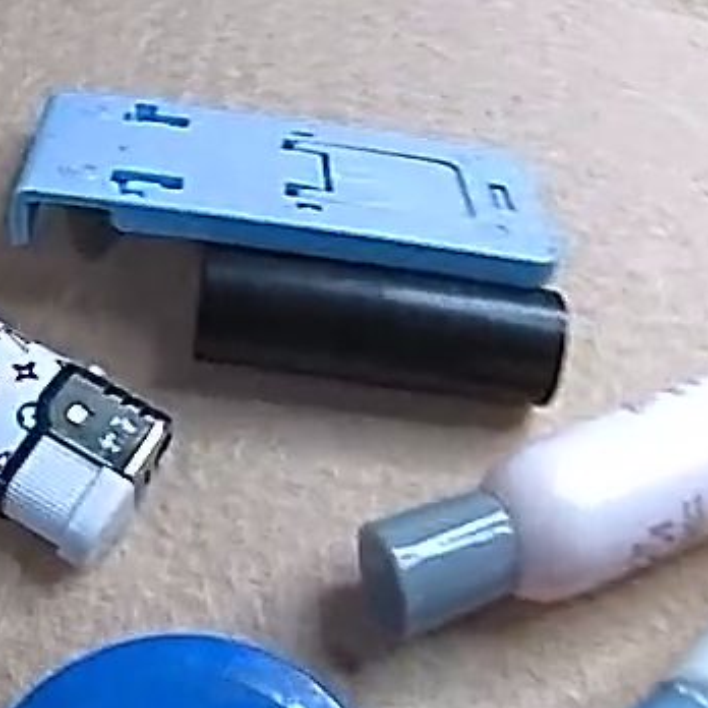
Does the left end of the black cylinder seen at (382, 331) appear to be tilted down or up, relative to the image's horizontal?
up
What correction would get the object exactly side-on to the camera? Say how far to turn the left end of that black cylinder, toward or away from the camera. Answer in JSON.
{"turn": "away", "degrees": 8}
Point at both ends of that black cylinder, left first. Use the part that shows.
(196, 303) and (566, 363)
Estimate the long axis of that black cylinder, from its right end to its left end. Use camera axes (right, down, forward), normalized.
[-0.98, -0.15, -0.12]
